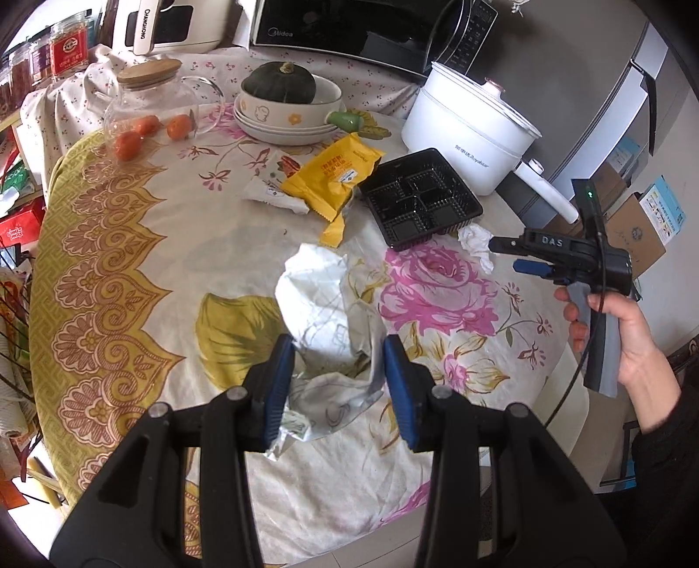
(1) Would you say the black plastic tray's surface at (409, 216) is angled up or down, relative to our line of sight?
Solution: up
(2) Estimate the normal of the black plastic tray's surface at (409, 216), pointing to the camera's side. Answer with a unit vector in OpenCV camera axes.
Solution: [-0.05, -0.48, -0.87]
